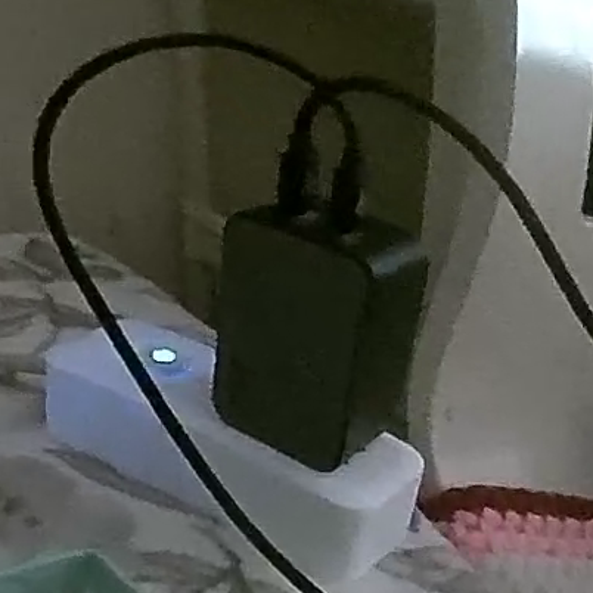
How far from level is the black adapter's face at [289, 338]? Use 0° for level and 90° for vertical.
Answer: 88°.
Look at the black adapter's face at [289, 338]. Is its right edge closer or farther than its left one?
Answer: Closer.
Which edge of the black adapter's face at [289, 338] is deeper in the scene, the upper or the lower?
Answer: The lower edge.
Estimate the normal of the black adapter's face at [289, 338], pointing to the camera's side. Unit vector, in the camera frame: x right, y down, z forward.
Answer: x=-0.46, y=0.27, z=-0.84
